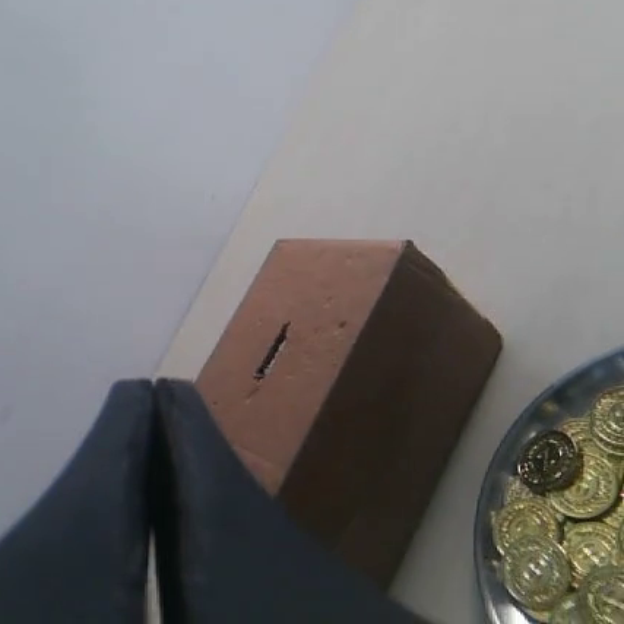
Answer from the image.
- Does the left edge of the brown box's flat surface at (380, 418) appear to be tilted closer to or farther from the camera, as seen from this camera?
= closer
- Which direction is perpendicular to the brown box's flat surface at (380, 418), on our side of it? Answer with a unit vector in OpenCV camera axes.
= (0.62, 0.09, -0.78)
